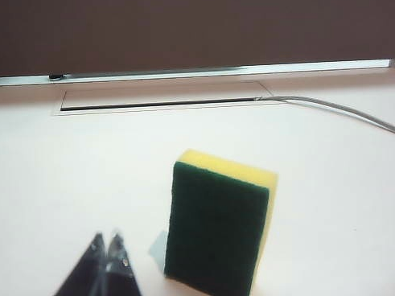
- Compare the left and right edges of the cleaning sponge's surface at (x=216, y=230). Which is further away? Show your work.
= Normal (right, down, forward): [-0.34, 0.35, -0.87]
Result: The left edge.
